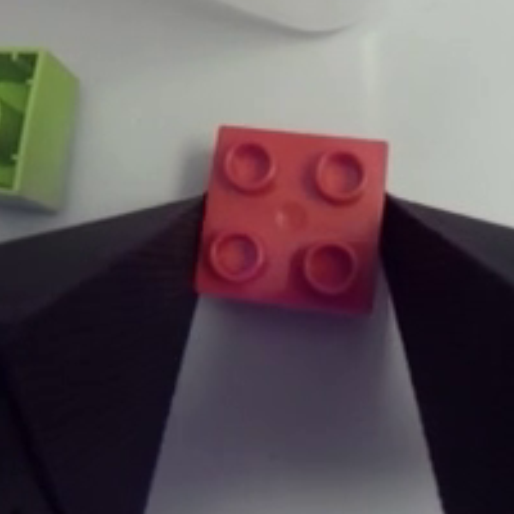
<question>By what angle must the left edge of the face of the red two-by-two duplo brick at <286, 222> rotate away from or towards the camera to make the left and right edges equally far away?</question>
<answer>Turn it 4° towards the camera.</answer>
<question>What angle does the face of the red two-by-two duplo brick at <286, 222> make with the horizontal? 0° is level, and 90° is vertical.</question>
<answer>5°.</answer>
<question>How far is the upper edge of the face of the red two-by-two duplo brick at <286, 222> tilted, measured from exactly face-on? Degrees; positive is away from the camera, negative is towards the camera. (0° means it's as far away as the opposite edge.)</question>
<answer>3</answer>
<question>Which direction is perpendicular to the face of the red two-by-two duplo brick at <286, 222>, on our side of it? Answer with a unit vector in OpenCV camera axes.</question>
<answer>x=-0.13, y=0.01, z=-0.99</answer>
